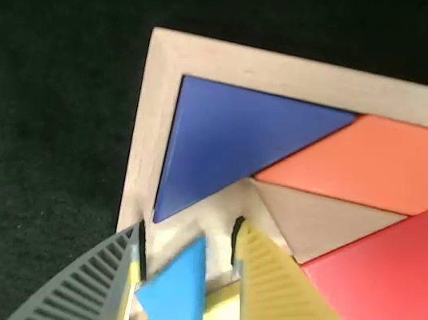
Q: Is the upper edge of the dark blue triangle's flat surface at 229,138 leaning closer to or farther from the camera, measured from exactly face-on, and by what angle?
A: 18 deg closer
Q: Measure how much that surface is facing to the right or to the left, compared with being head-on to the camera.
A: 5 deg right
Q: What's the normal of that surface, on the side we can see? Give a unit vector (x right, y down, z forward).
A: (0.04, 0.36, -0.93)
